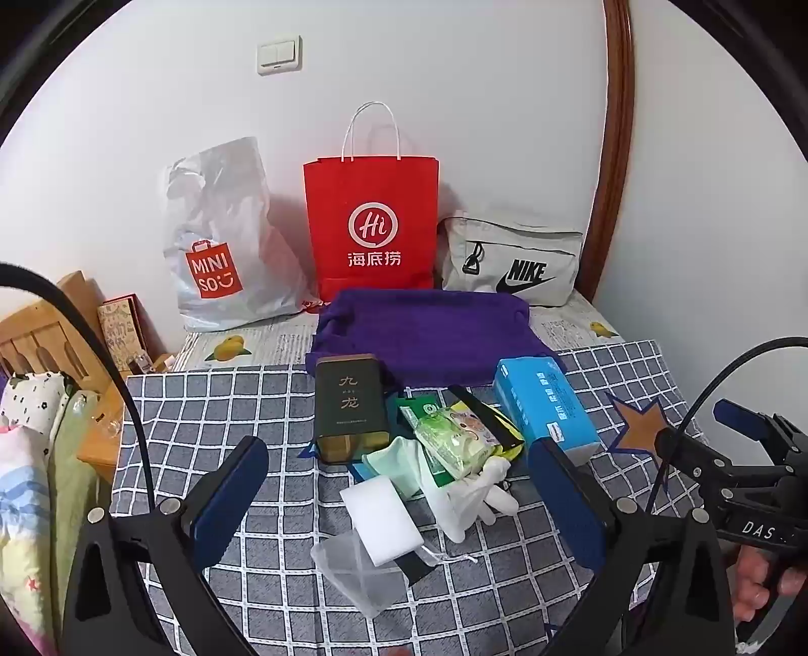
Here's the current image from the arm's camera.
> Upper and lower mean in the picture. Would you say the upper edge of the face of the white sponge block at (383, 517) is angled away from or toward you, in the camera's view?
Away
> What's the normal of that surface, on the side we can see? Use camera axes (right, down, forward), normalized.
(0.04, -0.73, -0.68)
